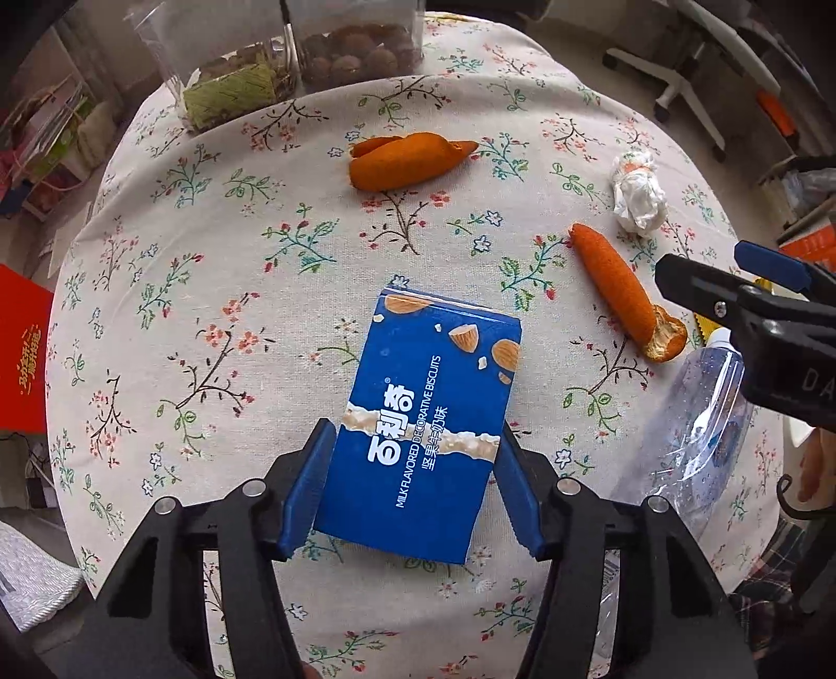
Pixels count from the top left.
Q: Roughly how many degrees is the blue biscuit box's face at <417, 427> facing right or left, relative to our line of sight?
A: 0 degrees
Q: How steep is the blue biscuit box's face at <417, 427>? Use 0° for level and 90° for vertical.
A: 3 degrees
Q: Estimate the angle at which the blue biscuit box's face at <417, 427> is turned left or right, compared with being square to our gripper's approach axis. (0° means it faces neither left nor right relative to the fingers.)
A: left by 2 degrees
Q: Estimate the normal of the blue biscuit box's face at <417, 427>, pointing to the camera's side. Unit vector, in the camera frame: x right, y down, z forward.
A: [0.00, -0.25, -0.97]
